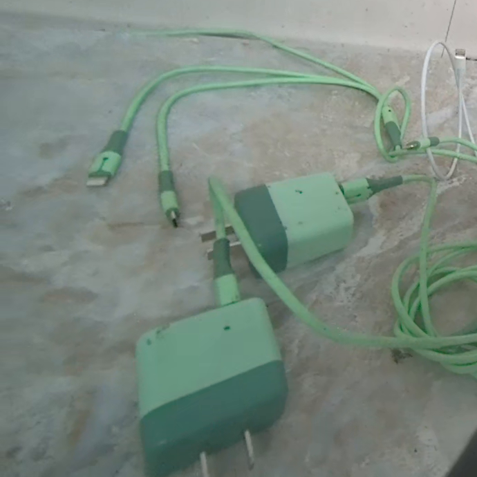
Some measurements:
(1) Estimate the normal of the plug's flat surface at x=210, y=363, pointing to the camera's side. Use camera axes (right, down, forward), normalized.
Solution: x=0.00, y=-0.63, z=-0.78
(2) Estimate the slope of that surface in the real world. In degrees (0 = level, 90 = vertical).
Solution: 2°
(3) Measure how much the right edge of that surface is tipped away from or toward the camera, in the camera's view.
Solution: 3° toward
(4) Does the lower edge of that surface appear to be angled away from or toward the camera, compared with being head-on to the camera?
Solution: toward
